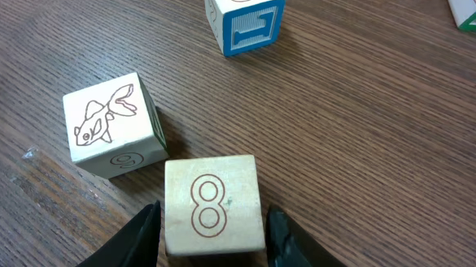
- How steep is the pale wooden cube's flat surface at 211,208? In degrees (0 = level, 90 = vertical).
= 3°
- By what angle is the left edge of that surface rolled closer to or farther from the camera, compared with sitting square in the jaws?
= Farther by 1°
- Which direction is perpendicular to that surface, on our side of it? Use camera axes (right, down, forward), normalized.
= x=0.07, y=-0.31, z=-0.95
